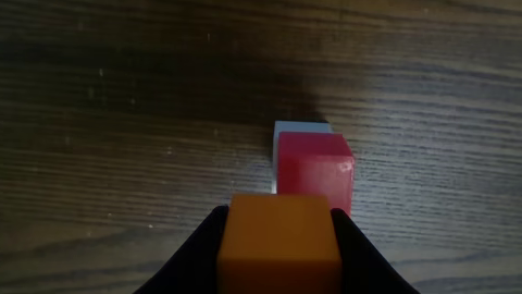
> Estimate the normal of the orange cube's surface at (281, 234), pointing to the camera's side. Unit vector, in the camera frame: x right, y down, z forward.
(0.02, -0.88, -0.48)
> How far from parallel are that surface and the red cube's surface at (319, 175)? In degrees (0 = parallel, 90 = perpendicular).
74 degrees
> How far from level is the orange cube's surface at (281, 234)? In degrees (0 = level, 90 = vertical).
79 degrees
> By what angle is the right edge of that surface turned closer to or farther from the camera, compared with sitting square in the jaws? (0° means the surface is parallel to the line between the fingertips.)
3 degrees farther
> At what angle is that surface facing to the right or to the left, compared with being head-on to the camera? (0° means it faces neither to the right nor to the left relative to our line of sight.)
4 degrees right
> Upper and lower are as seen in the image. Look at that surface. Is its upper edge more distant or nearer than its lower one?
more distant
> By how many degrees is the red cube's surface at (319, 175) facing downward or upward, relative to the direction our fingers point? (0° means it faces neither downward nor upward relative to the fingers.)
21 degrees up
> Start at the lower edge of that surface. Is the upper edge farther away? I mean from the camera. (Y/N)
N
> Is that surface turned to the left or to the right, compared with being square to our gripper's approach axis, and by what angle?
5 degrees right
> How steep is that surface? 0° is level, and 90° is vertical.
5 degrees
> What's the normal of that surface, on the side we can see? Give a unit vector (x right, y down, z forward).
(-0.02, 0.22, -0.97)
